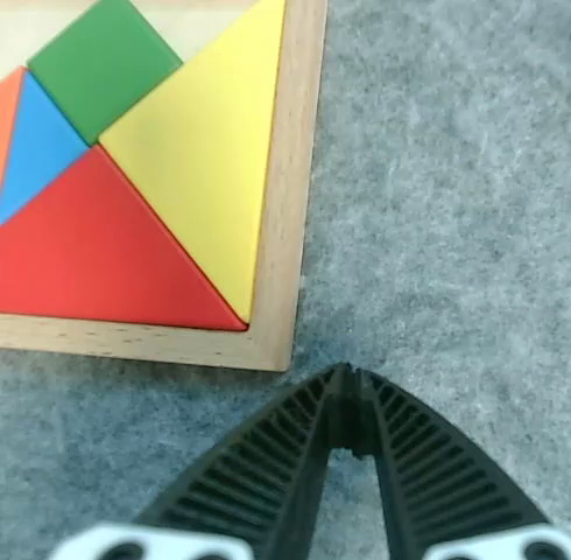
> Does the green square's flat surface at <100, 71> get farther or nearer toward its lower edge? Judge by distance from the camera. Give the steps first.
Normal (right, down, forward): [-0.26, -0.17, -0.95]
Result: nearer
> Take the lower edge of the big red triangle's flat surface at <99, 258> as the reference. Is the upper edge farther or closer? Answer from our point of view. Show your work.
Normal (right, down, forward): [-0.29, -0.14, -0.95]
Result: farther
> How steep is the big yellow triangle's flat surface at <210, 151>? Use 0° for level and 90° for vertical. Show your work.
Normal (right, down, forward): [-0.26, -0.15, -0.95]
Up: [-0.28, -0.16, -0.95]
Result: 1°
